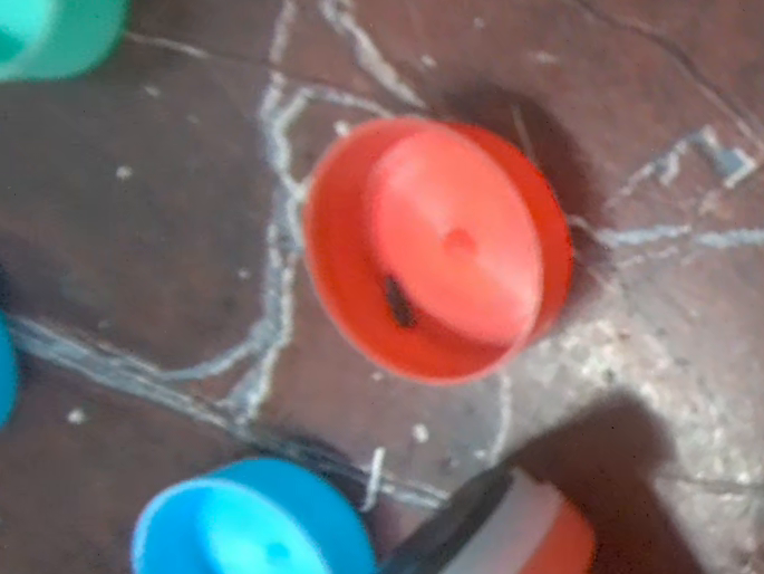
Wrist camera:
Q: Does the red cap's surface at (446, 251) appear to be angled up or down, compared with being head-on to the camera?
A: down
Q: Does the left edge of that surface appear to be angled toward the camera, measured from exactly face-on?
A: no
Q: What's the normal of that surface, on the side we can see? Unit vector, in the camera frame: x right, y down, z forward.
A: [-0.64, 0.29, -0.71]
